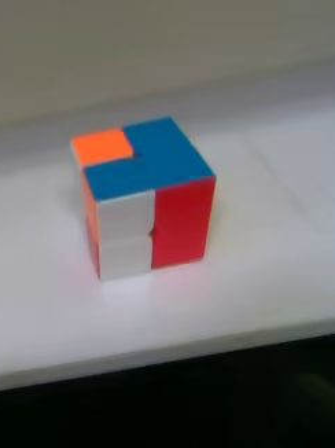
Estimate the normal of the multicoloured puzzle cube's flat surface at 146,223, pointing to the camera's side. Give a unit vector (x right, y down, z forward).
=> (0.33, 0.66, -0.67)
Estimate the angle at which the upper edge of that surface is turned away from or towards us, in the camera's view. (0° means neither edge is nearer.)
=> Towards us by 44 degrees.
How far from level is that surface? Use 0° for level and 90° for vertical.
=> 89 degrees.
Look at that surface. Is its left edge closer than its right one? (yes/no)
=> Yes.
